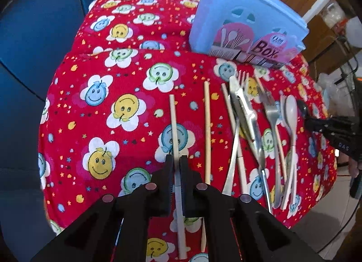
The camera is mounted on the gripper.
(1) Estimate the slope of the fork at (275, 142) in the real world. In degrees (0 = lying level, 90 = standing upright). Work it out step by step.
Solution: Ends: upper (261, 77); lower (276, 208)
Axis, lower to upper (right, down, forward): [-0.07, -0.98, 0.16]
Up: [0.19, -0.21, -0.96]
Result: 3 deg
